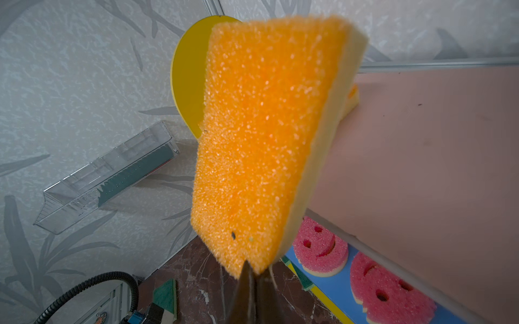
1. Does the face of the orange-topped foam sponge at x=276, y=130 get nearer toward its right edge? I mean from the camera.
Yes.
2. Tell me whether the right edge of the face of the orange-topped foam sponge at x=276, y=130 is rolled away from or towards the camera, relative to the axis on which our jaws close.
Towards the camera.
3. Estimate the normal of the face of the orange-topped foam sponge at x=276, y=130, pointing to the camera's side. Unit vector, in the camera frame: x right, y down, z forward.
(-0.61, 0.13, -0.78)
